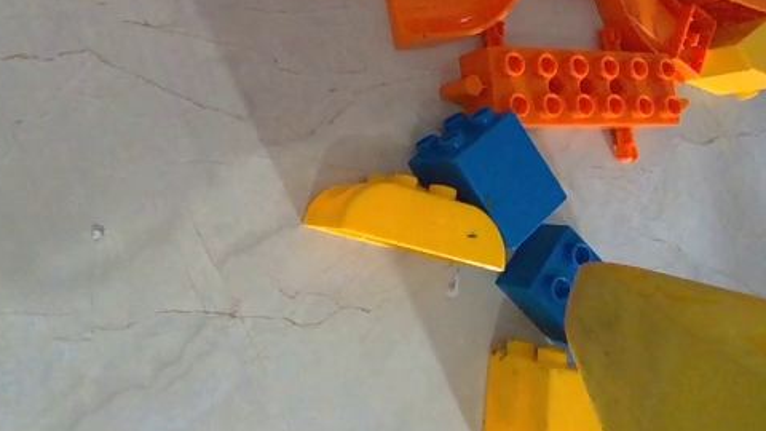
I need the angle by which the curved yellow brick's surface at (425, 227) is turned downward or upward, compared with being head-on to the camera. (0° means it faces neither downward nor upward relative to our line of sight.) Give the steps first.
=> Normal (right, down, forward): x=0.48, y=0.02, z=-0.88
Result: 2° down
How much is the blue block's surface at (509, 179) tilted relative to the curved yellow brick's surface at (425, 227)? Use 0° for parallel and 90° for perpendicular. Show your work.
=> Normal (right, down, forward): x=0.47, y=0.02, z=-0.88
Other normal: x=0.48, y=0.02, z=-0.88
Result: 1°
